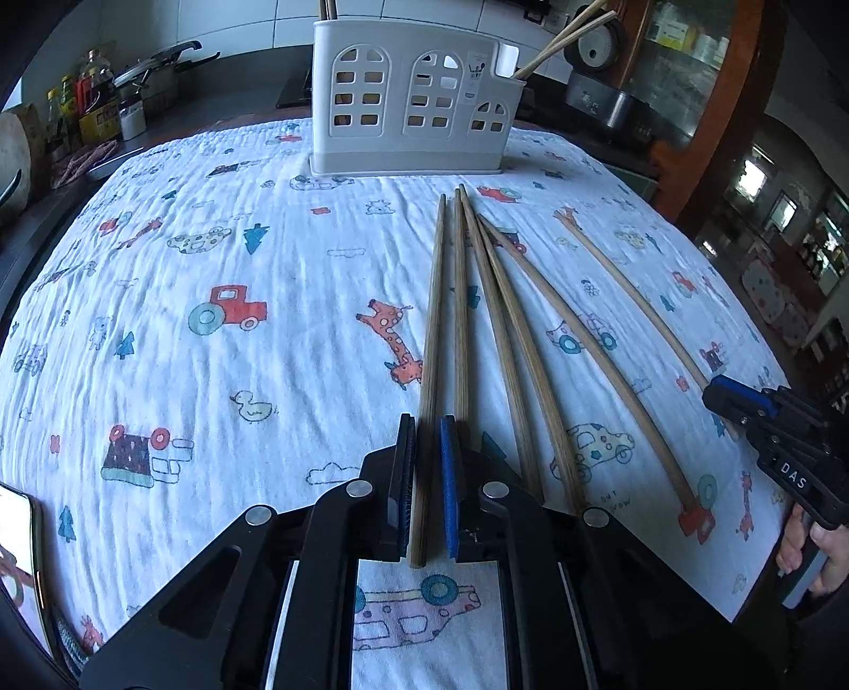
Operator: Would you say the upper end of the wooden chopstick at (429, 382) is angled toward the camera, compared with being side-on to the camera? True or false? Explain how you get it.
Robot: Ends: upper (442, 194); lower (415, 567)
Axis, lower to upper (right, down, forward): x=0.07, y=-0.80, z=0.60
Result: False.
